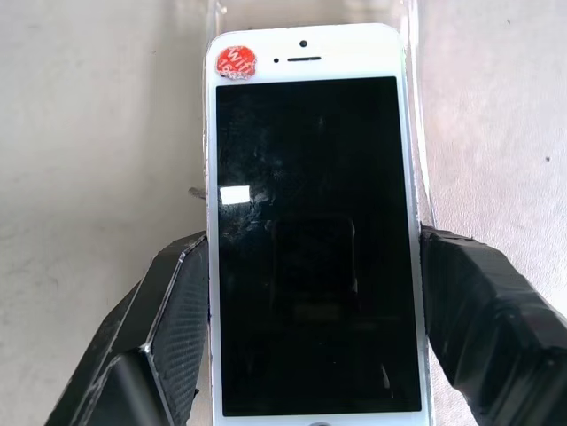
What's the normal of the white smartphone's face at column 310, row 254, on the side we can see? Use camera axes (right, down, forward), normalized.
[-0.04, -0.15, -0.99]
